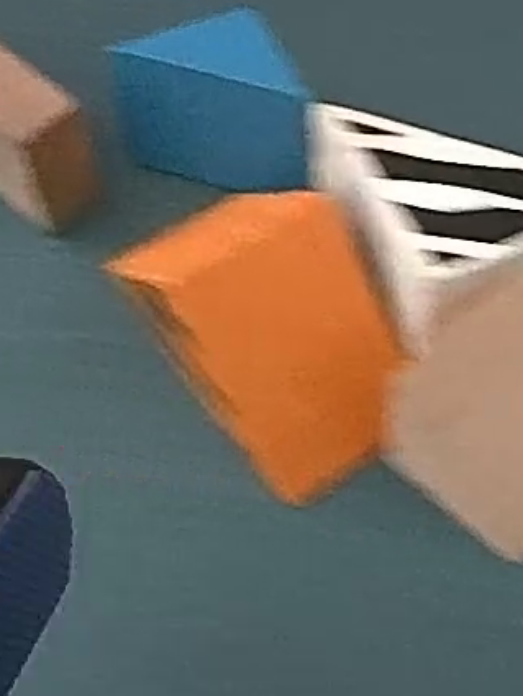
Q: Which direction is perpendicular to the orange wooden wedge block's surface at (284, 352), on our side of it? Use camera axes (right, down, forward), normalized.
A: x=0.31, y=0.10, z=-0.95
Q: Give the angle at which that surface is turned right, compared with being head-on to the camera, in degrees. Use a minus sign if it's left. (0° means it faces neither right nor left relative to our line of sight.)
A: 19
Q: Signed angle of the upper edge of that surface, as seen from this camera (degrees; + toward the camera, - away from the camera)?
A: 6
